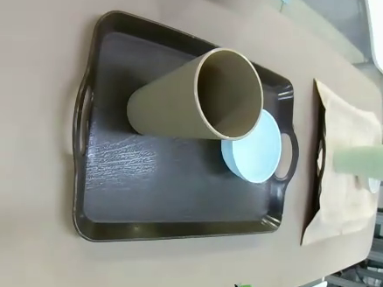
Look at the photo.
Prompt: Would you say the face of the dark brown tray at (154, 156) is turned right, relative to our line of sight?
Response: yes

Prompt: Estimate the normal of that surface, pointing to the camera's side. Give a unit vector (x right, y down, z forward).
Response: x=0.61, y=-0.01, z=-0.79

